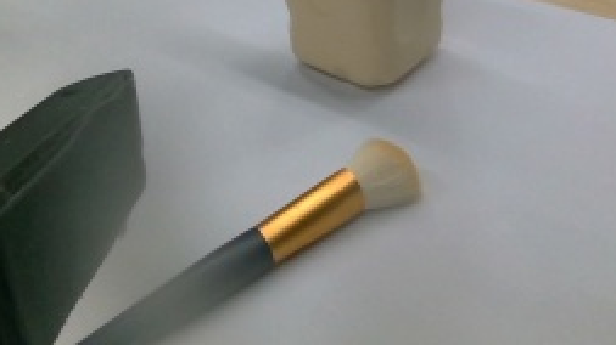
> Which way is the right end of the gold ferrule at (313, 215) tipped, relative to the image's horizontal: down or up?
Up
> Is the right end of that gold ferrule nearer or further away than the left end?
Further away
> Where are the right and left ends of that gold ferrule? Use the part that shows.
(358, 185) and (266, 246)
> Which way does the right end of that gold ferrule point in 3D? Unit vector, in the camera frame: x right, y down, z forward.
(0.81, -0.49, 0.30)
